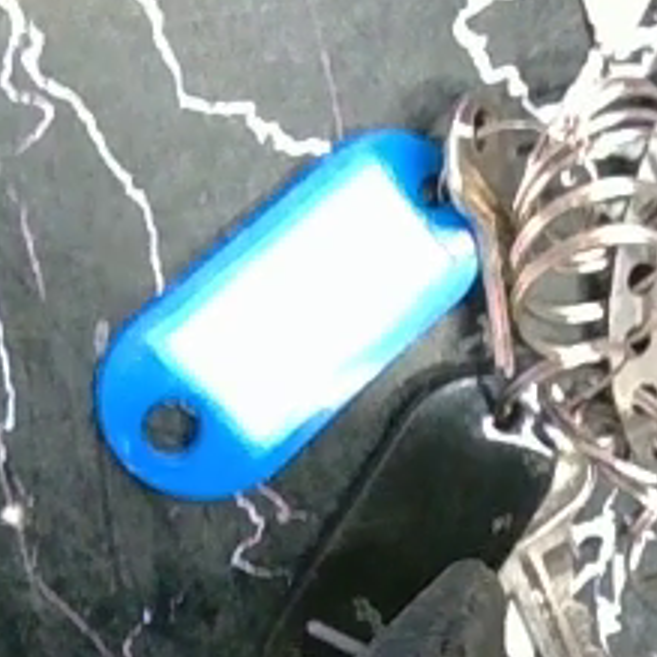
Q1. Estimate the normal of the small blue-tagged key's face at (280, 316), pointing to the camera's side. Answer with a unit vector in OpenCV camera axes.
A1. [0.34, 0.11, -0.93]

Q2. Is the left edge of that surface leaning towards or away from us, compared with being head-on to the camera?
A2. Towards us.

